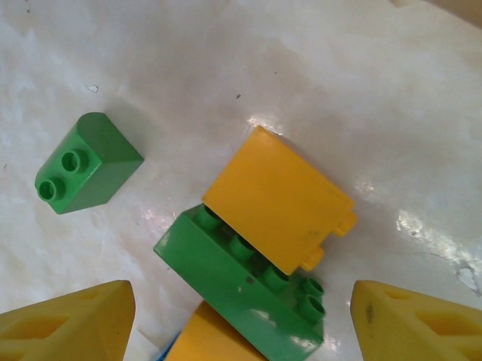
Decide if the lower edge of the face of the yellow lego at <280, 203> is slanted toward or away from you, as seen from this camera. away from me
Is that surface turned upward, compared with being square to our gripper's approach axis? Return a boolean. true
